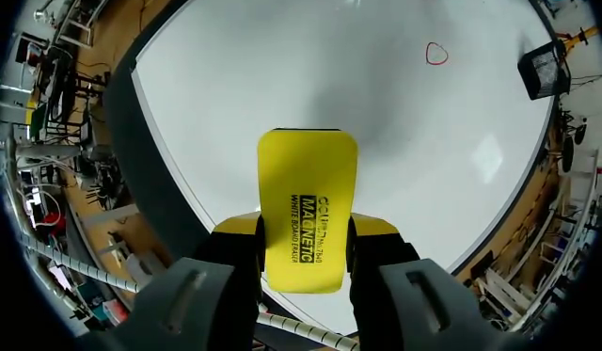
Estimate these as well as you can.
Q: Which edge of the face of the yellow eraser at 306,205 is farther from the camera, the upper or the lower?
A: The lower edge
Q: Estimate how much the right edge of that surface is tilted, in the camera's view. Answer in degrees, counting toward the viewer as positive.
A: 1
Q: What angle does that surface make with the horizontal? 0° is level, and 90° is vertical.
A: 5 degrees
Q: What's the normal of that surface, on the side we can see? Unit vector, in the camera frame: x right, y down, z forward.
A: [-0.03, 0.20, -0.98]
